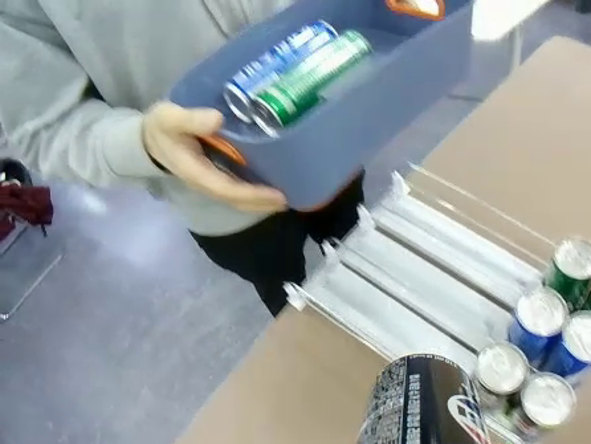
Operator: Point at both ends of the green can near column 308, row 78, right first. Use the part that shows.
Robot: column 363, row 36 and column 256, row 124
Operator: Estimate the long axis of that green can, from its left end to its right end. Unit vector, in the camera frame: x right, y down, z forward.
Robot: (0.67, -0.71, 0.23)
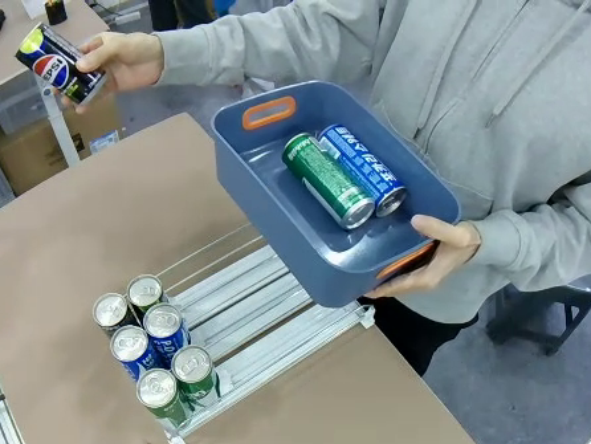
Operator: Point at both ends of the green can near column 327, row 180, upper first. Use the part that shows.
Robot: column 289, row 140 and column 364, row 221
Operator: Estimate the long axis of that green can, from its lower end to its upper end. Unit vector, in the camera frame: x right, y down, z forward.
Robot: (-0.57, -0.68, 0.46)
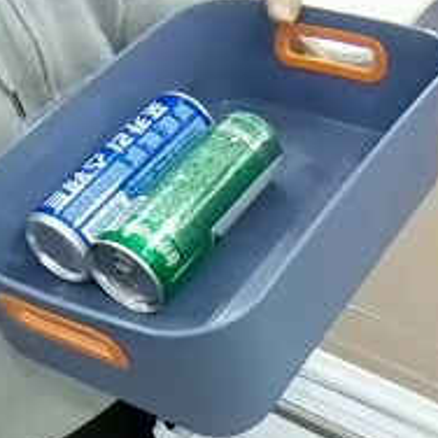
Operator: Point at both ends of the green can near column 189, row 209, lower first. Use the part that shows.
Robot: column 112, row 297 and column 269, row 124
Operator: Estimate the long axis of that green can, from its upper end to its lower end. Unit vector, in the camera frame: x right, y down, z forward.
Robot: (-0.54, 0.63, -0.55)
